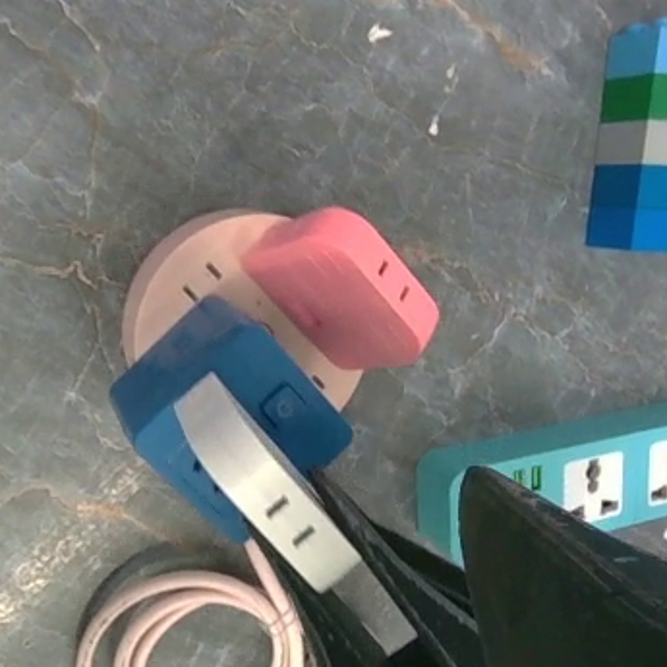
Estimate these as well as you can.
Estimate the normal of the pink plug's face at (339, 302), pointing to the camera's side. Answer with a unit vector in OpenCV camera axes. [-0.49, 0.69, -0.53]
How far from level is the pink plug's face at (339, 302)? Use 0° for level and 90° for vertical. 66°.
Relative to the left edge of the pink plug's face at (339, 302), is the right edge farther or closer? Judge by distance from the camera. Closer.
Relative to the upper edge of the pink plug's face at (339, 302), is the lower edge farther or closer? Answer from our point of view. Farther.
